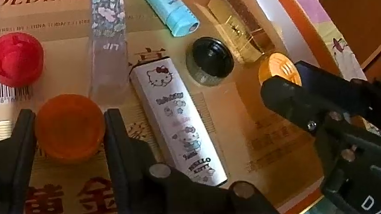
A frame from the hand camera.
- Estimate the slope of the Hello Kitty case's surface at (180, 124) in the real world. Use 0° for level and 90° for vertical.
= 3°
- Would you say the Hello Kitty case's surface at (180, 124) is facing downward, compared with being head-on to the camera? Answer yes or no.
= No
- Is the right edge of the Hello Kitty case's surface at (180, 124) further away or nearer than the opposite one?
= Further away
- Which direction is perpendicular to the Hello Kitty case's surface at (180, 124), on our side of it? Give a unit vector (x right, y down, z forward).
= [0.40, -0.38, -0.83]
